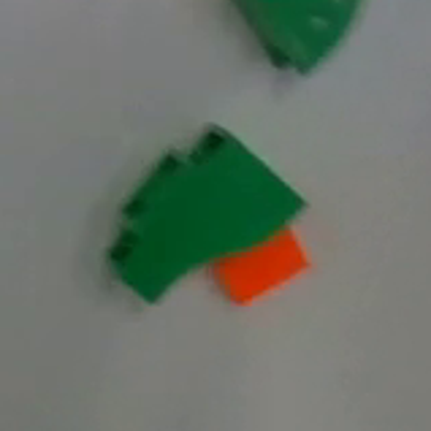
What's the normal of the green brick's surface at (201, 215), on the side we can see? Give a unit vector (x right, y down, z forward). x=0.21, y=0.25, z=-0.95
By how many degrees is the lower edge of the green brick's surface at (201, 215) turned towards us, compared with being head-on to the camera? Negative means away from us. -15
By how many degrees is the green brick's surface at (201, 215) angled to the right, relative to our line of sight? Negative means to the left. 12
